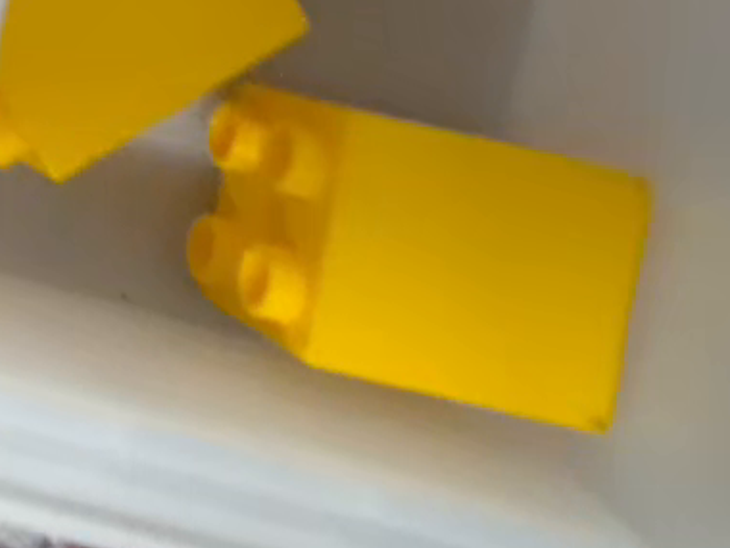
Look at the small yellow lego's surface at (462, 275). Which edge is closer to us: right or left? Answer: left
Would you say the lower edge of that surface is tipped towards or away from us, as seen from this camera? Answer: away
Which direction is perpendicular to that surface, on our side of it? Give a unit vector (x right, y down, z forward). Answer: [0.46, 0.22, -0.86]
